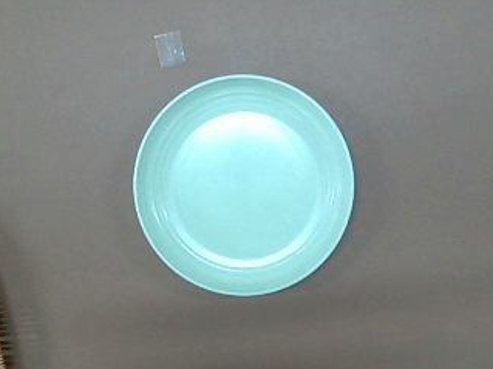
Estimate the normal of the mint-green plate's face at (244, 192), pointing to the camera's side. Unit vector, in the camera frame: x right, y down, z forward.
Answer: (-0.03, 0.05, -1.00)
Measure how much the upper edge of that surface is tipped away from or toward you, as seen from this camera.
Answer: 3° toward me
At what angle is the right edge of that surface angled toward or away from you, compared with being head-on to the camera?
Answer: 2° toward me
